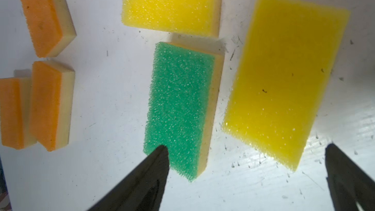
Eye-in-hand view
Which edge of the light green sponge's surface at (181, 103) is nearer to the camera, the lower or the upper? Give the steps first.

Normal (right, down, forward): (-0.62, 0.25, -0.74)
Result: upper

